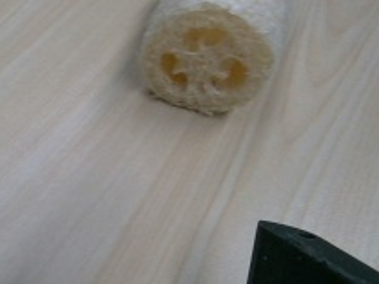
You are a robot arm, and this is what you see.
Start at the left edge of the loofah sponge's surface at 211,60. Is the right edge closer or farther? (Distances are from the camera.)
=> Closer
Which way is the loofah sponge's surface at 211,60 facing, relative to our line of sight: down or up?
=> Down
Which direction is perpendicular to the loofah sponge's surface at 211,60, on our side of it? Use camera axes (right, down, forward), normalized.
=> (-0.19, 0.75, -0.63)
